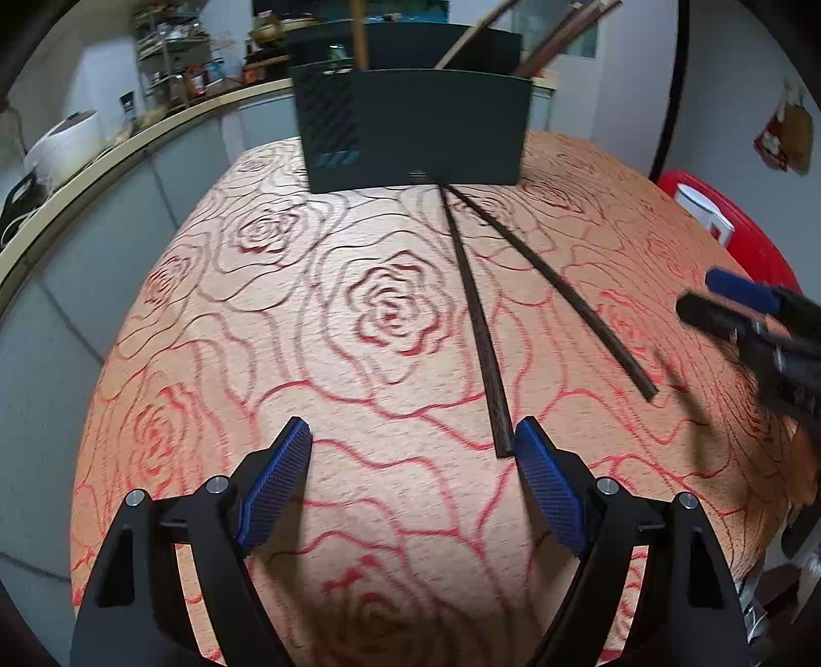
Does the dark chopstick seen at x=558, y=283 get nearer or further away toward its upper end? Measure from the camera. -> further away
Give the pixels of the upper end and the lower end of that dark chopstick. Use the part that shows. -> x=445, y=184 and x=654, y=397
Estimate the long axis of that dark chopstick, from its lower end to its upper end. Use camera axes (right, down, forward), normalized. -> (-0.38, -0.70, 0.60)
